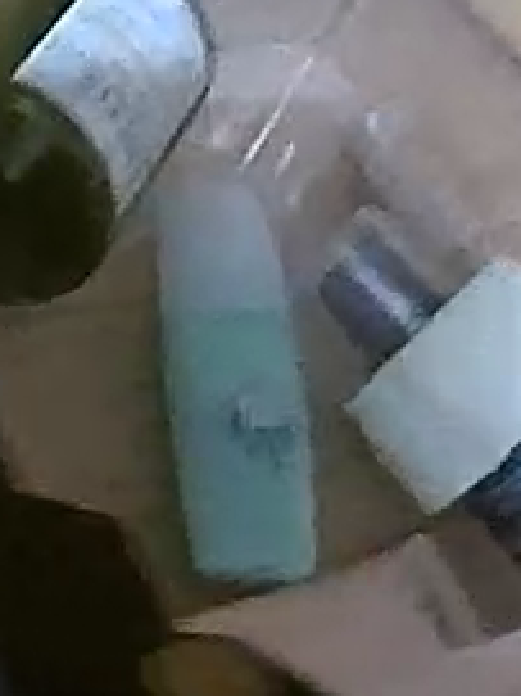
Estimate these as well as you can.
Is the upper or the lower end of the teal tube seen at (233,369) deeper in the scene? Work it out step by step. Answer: Ends: upper (207,147); lower (252,591)
Axis, lower to upper (right, down, forward): [-0.12, -0.83, 0.54]
Result: upper
